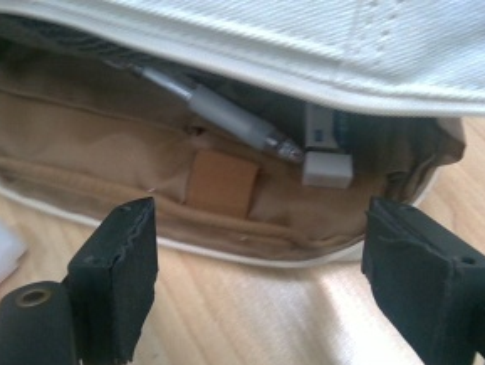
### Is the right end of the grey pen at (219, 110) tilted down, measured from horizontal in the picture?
Yes.

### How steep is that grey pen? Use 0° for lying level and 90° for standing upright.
3 degrees.

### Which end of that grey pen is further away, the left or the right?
Left.

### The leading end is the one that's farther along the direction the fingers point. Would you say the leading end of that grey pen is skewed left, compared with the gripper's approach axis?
Yes.

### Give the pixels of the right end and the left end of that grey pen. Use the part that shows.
(303, 159) and (128, 59)

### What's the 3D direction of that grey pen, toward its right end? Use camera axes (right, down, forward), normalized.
(0.81, 0.51, -0.28)

